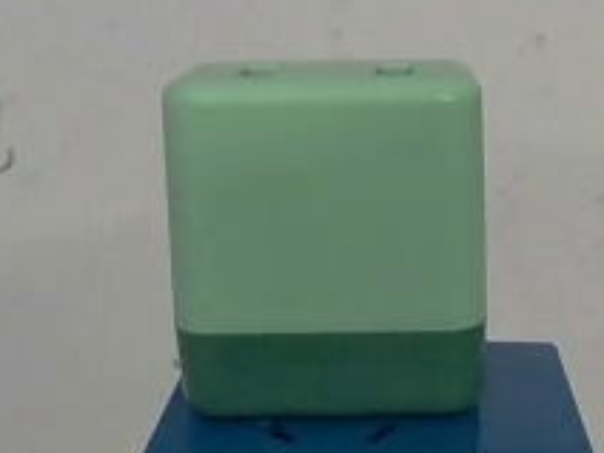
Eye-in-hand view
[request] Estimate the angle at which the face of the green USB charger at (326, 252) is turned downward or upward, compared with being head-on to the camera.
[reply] down by 14 deg
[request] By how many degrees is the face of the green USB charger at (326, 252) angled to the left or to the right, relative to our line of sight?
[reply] left by 3 deg
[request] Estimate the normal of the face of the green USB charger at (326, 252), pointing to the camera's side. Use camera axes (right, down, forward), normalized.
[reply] [-0.07, 0.21, -0.97]
